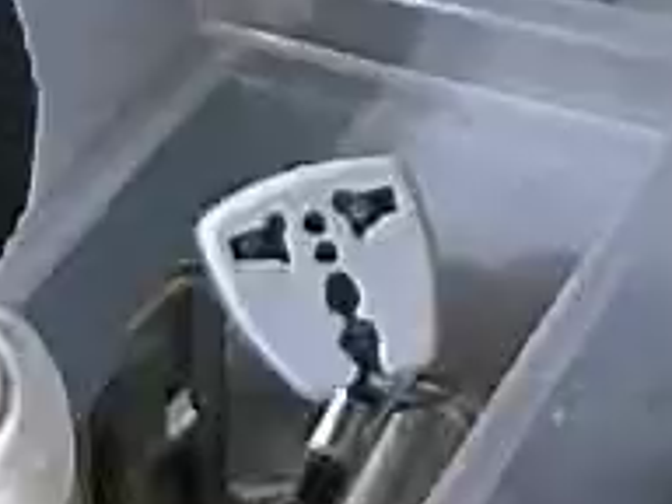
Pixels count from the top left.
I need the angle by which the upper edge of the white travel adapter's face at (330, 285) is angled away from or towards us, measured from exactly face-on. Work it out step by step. Normal (right, down, forward): (0.11, 0.00, -0.99)
Result: Towards by 1 degree.
